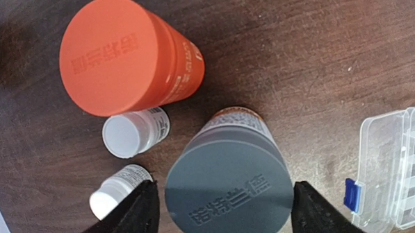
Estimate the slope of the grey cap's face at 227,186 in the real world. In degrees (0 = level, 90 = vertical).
0°.

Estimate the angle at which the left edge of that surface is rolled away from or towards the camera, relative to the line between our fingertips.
Away by 5°.

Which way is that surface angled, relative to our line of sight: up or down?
Down.

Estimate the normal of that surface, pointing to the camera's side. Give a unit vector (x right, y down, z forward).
[-0.16, 0.15, -0.98]

